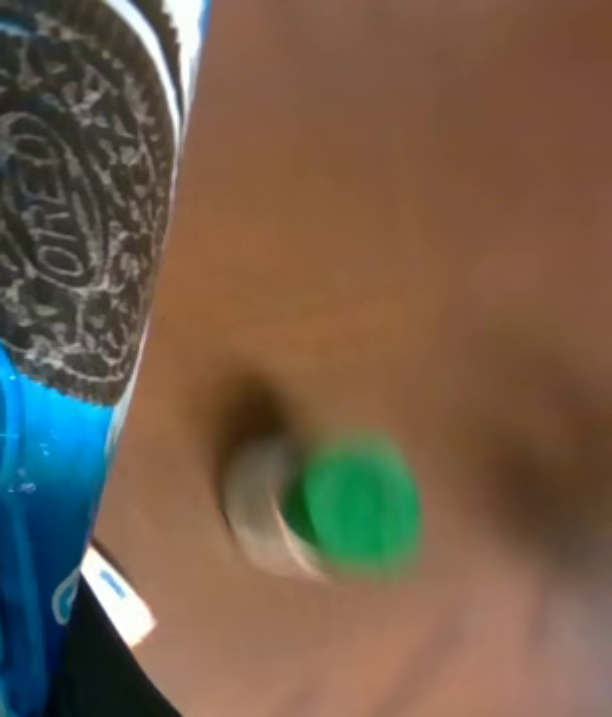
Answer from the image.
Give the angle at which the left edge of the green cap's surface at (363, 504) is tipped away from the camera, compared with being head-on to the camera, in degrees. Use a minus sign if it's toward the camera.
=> -38
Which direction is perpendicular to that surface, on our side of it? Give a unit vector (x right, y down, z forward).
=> (0.57, -0.17, -0.81)
